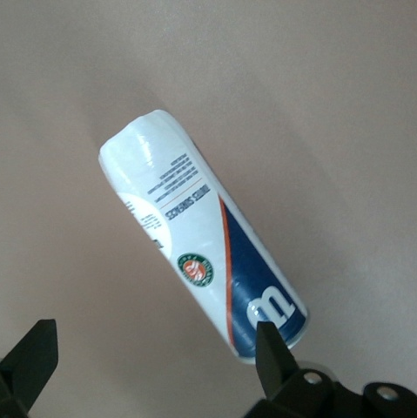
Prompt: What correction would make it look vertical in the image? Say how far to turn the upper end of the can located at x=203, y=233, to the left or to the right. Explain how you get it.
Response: Ends: upper x=128, y=124; lower x=283, y=351
Result: turn it 34° right

